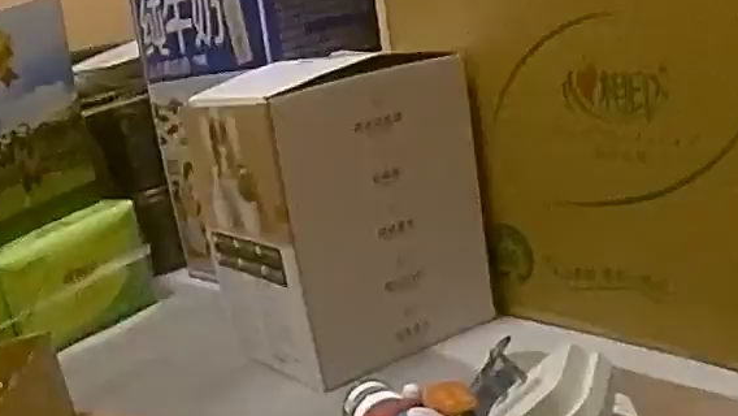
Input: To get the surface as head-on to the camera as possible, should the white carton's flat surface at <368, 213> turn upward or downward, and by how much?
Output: turn it 7° up
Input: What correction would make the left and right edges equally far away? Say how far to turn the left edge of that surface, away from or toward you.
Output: turn it 31° away from me
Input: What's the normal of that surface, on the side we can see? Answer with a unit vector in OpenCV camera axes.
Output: x=0.51, y=0.10, z=-0.85
